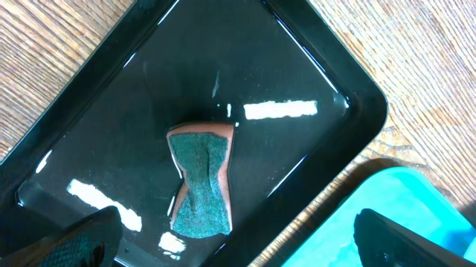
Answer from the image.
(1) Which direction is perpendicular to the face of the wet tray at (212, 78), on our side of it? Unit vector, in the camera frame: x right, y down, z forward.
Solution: (0.16, 0.24, -0.96)
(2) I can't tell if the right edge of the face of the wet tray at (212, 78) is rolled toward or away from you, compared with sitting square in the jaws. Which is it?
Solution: away
